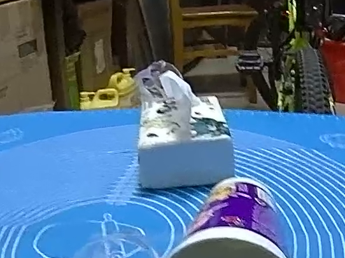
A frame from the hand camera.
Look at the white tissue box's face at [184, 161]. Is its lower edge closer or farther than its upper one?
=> farther
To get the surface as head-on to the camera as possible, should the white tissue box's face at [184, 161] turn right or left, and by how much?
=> turn it left by 2 degrees
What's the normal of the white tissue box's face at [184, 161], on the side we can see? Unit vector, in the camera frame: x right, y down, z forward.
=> x=0.01, y=0.25, z=-0.97
